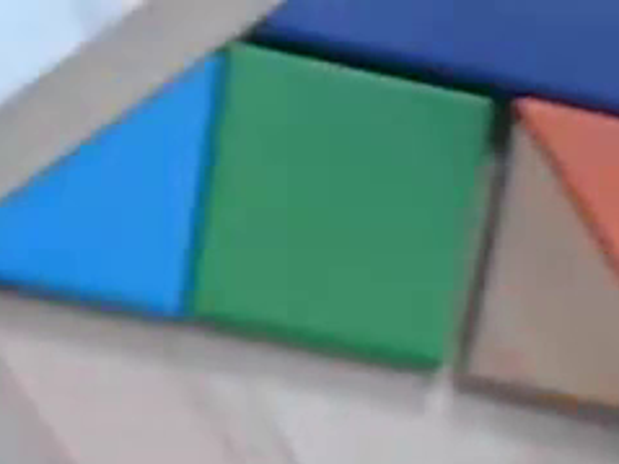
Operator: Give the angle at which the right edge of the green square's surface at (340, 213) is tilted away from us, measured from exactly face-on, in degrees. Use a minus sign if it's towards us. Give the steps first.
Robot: Normal (right, down, forward): x=0.02, y=-0.17, z=-0.99
Result: 3
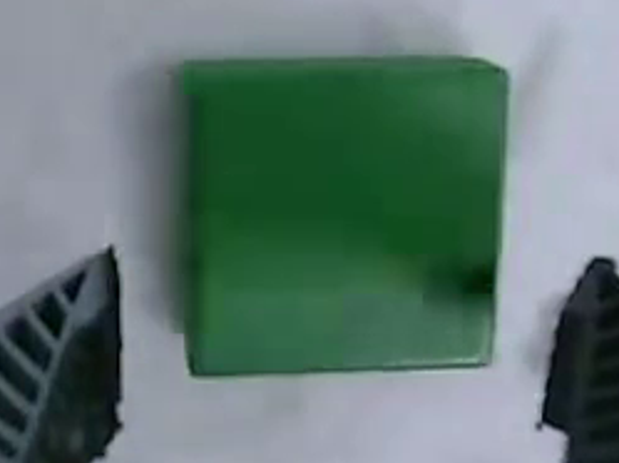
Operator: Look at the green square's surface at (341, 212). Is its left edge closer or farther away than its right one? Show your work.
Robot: Normal (right, down, forward): x=0.19, y=0.29, z=-0.94
Result: closer
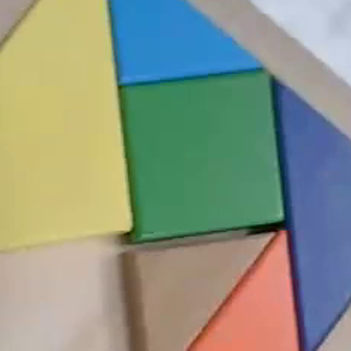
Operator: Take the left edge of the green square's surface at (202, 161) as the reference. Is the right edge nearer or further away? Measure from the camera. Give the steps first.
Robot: Normal (right, down, forward): x=0.27, y=-0.20, z=-0.94
Result: further away
